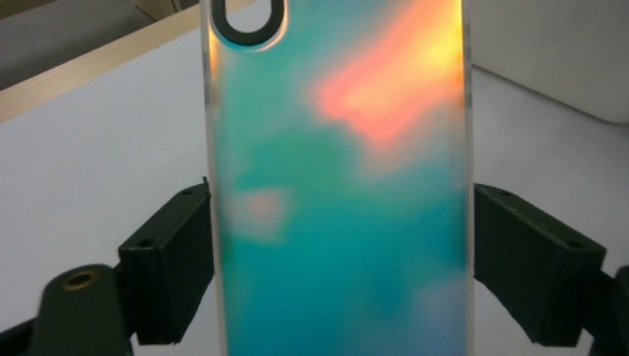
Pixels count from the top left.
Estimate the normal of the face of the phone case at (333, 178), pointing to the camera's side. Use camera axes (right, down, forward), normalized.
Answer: (0.00, 0.04, -1.00)
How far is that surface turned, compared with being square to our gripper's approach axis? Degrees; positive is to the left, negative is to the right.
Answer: 0
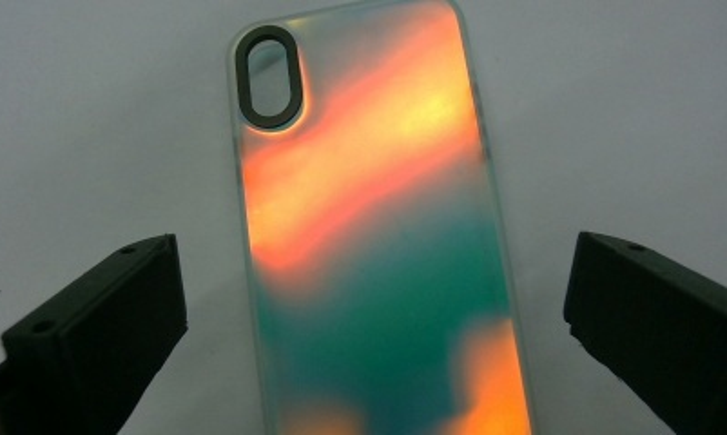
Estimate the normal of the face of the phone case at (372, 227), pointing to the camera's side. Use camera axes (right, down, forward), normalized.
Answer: (0.00, -0.13, -0.99)
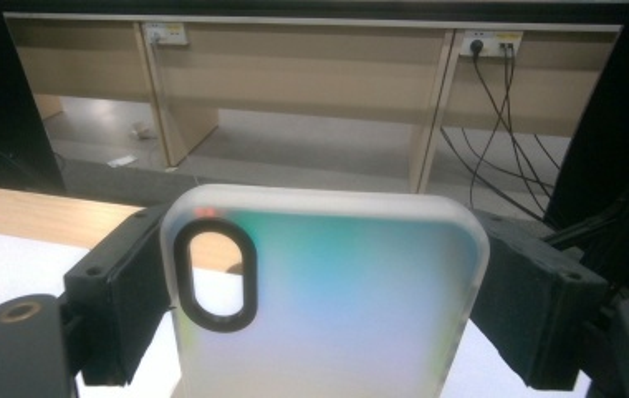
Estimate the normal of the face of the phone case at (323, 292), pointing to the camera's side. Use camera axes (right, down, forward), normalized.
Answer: (0.03, 0.40, -0.91)
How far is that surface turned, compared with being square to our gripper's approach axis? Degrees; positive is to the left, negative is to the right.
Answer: 4
